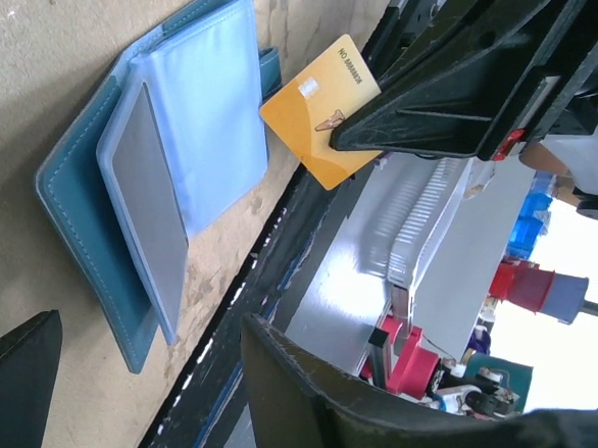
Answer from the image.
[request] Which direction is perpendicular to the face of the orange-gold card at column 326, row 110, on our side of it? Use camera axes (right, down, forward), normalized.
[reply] (0.39, 0.66, -0.65)
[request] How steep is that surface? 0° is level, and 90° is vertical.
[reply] 40 degrees
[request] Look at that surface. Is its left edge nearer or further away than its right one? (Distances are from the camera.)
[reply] nearer
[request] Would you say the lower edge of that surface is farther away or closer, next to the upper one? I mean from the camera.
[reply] farther away
